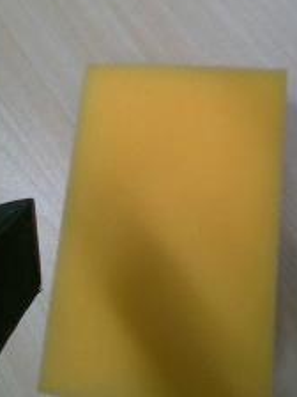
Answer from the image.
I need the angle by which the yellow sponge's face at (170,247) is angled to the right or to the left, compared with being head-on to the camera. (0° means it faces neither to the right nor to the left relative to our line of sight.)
9 degrees to the left
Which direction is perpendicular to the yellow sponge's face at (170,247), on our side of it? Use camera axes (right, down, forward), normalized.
x=-0.21, y=-0.15, z=-0.97
